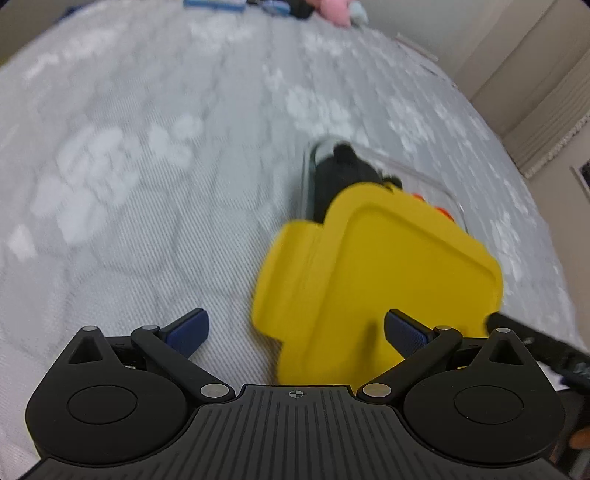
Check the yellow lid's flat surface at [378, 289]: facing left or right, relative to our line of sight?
Right
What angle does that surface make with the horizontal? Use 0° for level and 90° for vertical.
26°
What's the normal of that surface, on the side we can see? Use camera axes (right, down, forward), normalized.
(0.24, -0.08, -0.97)
